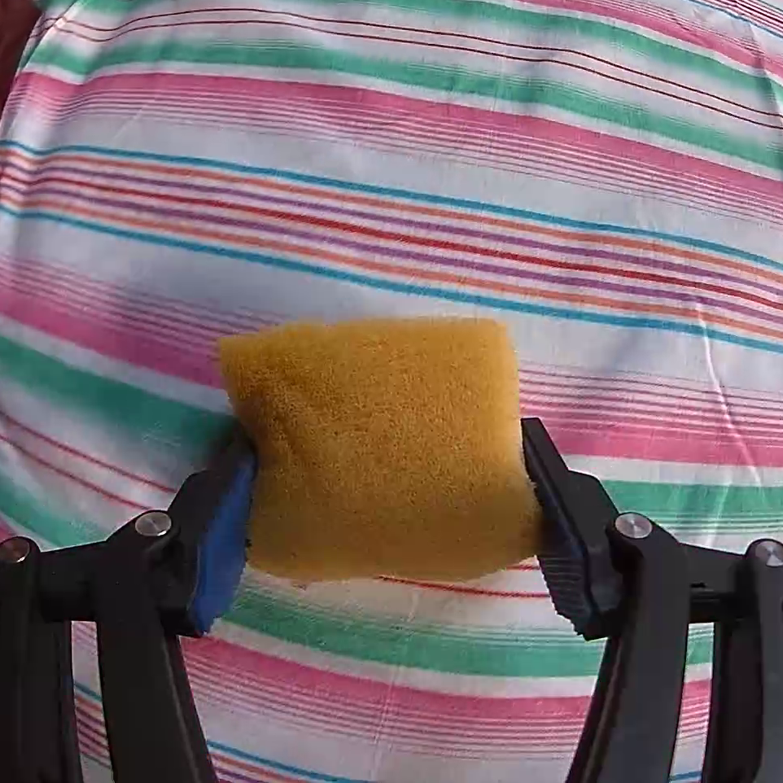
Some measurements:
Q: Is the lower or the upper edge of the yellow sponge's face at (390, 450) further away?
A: Upper
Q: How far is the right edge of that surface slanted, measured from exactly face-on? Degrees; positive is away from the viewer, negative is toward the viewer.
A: -4
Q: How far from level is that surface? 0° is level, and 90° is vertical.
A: 8°
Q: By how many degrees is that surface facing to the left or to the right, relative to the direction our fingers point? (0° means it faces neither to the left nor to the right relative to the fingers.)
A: Left by 5°
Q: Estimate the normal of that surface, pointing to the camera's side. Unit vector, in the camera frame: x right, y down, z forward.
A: (-0.06, -0.28, -0.96)
